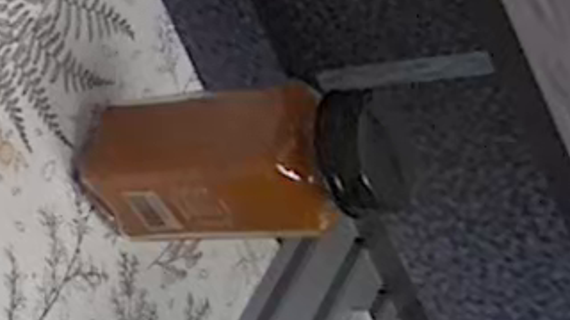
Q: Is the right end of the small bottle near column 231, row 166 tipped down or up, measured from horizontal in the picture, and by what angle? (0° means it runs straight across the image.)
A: 4 deg up
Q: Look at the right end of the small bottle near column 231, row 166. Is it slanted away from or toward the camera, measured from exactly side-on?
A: toward the camera
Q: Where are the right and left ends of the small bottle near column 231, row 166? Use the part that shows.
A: column 401, row 153 and column 79, row 178
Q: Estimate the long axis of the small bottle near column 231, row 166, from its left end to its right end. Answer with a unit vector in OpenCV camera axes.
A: (0.90, -0.11, -0.43)
